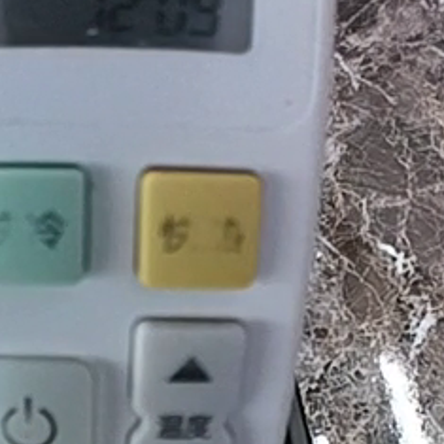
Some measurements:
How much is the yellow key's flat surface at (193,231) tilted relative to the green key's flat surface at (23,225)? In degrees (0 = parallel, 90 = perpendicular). 1°.
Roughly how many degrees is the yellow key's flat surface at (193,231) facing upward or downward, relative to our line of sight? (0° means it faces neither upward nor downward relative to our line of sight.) 13° down.
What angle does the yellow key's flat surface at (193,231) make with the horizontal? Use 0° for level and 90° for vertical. 65°.
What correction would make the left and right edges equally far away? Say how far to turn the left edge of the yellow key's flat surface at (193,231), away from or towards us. Turn it 6° away from us.
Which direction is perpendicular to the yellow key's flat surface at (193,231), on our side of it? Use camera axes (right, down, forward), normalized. [0.15, 0.20, -0.97]
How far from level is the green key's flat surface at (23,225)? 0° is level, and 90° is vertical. 66°.
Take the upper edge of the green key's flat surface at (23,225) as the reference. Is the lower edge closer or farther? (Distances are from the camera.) Farther.
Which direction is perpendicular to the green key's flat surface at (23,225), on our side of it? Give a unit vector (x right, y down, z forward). [0.16, 0.22, -0.96]
